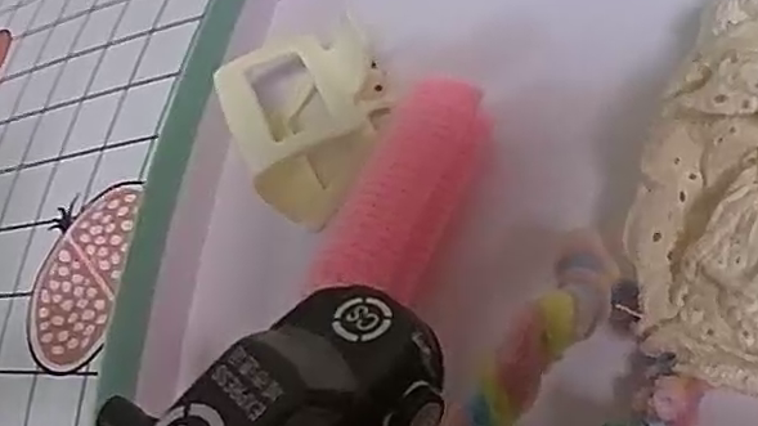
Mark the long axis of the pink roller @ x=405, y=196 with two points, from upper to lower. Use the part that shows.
x=470, y=84 and x=346, y=310
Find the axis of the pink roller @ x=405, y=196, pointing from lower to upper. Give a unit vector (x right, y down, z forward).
[0.47, -0.84, 0.28]
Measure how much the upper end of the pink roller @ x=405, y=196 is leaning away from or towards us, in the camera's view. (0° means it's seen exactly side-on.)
19° away.
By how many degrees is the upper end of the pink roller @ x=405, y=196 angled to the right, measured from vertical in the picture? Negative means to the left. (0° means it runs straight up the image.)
29
